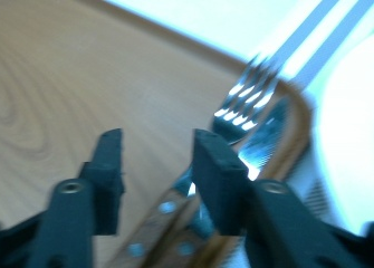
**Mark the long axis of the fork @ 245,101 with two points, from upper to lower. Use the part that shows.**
271,59 and 222,139

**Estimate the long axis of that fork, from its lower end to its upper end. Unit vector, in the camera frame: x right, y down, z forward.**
(0.51, -0.78, 0.37)

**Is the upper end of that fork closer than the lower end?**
no

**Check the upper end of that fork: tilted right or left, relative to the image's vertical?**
right

